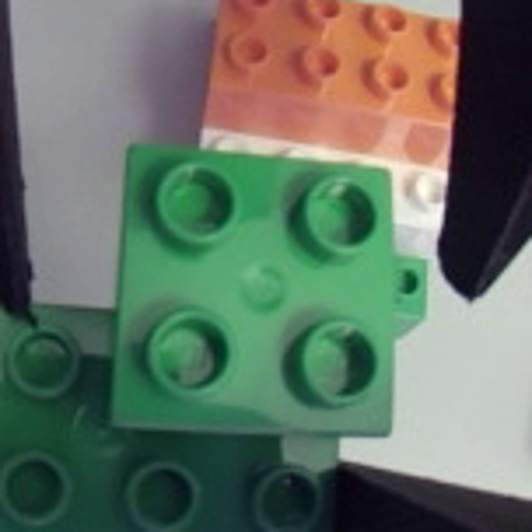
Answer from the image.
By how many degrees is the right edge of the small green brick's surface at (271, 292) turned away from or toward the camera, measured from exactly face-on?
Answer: Away from the camera by 11°
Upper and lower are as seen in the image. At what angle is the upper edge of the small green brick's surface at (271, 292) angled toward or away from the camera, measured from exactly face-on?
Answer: Away from the camera by 12°
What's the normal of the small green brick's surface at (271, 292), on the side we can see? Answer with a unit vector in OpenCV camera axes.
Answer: (0.18, -0.24, -0.95)
